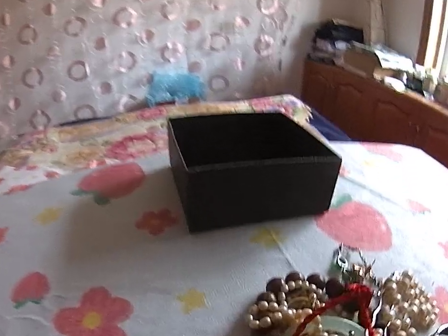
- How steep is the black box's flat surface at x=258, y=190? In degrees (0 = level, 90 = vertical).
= 90 degrees.
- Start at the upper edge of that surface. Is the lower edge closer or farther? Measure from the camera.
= Farther.
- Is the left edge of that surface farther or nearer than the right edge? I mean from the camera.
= Nearer.
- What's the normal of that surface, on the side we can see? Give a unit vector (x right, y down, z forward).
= x=0.27, y=0.45, z=-0.85
